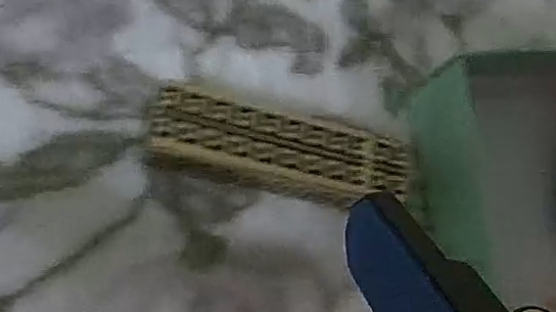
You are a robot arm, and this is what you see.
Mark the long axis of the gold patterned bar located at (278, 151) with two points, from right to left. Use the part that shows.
(411, 182) and (145, 117)

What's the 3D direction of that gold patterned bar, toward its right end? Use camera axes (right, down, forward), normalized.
x=0.93, y=0.23, z=0.30

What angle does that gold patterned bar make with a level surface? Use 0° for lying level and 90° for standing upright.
1°

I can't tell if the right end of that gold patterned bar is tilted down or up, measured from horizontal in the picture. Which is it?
Down

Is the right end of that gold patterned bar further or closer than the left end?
Further

